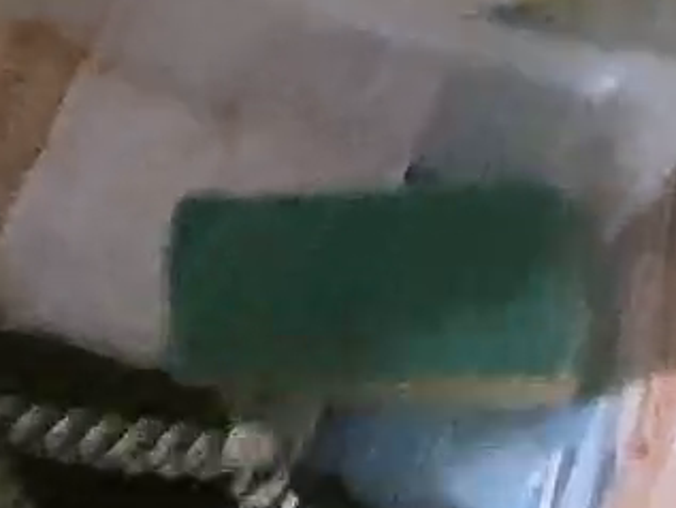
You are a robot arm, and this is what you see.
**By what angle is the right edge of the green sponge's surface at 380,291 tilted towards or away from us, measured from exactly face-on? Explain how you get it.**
Normal (right, down, forward): [-0.03, -0.24, -0.97]
Result: towards by 1°

